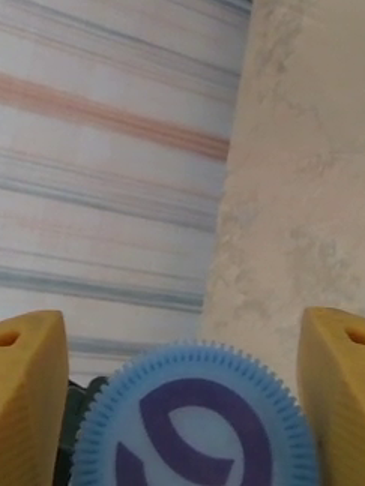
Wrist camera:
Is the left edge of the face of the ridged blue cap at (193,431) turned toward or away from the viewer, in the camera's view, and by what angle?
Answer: 6° toward
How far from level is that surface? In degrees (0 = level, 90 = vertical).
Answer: 63°
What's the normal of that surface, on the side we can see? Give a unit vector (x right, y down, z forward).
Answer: (0.08, -0.25, -0.97)
